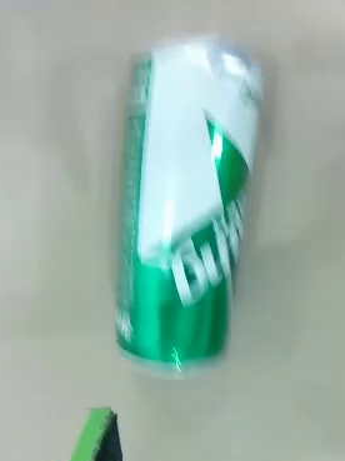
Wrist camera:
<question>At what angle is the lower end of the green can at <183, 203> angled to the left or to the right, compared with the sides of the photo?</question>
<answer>To the left by 7°.</answer>
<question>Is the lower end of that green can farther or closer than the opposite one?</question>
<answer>Farther.</answer>
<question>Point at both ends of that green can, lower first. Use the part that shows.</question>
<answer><167, 368> and <207, 38></answer>
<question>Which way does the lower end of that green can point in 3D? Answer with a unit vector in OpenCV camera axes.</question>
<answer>[-0.10, 0.98, 0.18]</answer>
